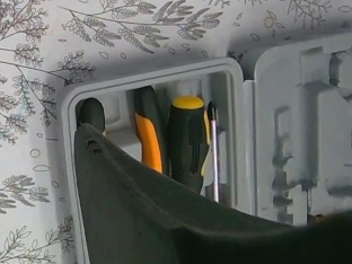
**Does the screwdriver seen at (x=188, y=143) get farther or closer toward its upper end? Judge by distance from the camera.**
closer

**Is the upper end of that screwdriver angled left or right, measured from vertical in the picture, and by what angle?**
right by 1°

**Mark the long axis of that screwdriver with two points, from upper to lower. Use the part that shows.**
(x=189, y=96) and (x=187, y=191)

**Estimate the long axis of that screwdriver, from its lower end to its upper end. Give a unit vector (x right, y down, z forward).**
(0.03, -0.91, -0.41)

